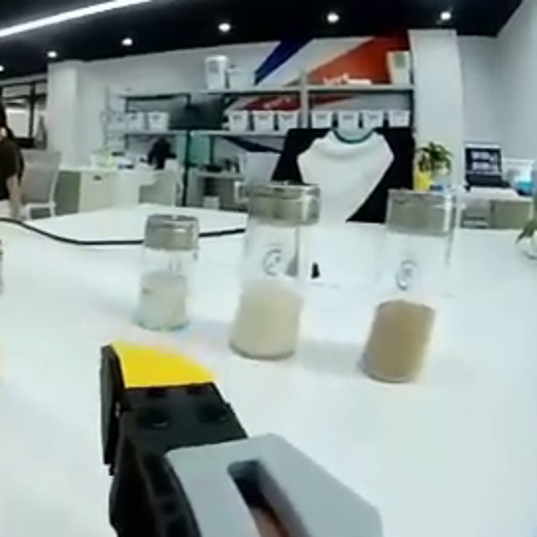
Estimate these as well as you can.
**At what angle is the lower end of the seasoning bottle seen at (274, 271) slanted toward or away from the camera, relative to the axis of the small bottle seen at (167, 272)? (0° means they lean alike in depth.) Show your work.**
Ends: lower (254, 357); upper (286, 184)
Axis, upper to lower (right, down, forward): [-0.15, 0.96, 0.24]
Other ends: lower (160, 330); upper (173, 215)
Other axis, upper to lower: [-0.11, 0.98, 0.18]
Result: 4° away from the camera.

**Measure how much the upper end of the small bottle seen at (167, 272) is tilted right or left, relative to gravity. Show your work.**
Ends: upper (173, 215); lower (160, 330)
Axis, lower to upper (right, down, forward): [0.11, -0.98, -0.18]
Up: [0.11, -0.97, -0.24]
Result: 1° right.

